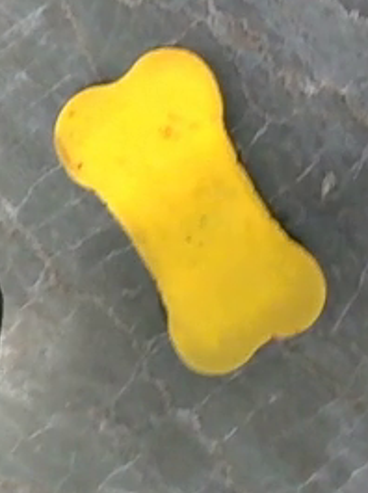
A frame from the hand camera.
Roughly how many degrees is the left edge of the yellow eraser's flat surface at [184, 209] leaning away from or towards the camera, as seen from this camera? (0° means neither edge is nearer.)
towards the camera by 2 deg
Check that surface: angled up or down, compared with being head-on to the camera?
down
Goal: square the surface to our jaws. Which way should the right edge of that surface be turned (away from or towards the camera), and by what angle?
turn it towards the camera by 4 deg
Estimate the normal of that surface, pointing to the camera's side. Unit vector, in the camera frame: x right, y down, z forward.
[0.03, 0.24, -0.97]
